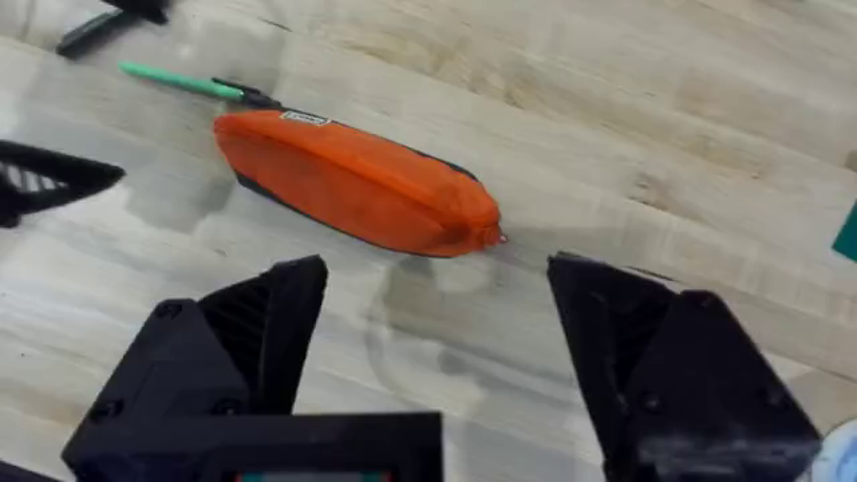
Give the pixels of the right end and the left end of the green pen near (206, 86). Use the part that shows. (283, 104) and (118, 66)
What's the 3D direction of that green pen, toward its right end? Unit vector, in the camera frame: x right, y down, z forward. (0.97, 0.23, -0.01)
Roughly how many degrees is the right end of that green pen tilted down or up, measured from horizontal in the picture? Down by 13°
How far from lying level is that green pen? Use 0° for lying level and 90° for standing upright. 1°
